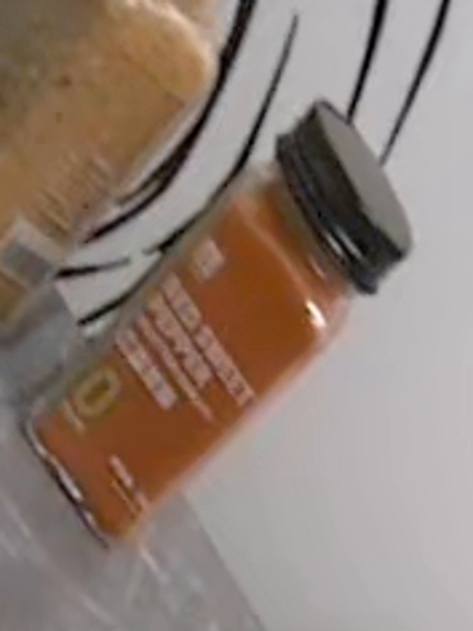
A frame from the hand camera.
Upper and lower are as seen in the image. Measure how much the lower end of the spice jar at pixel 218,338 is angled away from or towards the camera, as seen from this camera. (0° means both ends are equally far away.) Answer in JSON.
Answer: {"direction": "away", "degrees": 13}
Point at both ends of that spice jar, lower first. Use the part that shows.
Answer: 69,499 and 380,162
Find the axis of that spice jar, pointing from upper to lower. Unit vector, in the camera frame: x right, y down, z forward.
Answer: x=-0.74, y=0.64, z=0.22
